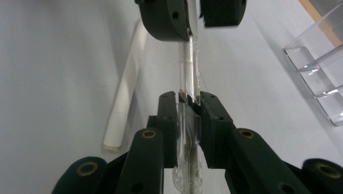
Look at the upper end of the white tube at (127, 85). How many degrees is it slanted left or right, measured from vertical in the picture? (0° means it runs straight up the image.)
Right by 14 degrees

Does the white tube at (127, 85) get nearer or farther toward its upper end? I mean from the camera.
Farther

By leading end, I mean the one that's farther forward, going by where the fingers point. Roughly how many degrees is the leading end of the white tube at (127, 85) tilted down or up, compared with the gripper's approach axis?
Up by 43 degrees

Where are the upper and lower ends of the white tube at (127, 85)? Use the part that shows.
(144, 21) and (110, 150)

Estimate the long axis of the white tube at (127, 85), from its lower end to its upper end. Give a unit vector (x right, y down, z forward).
x=0.10, y=-0.87, z=0.48

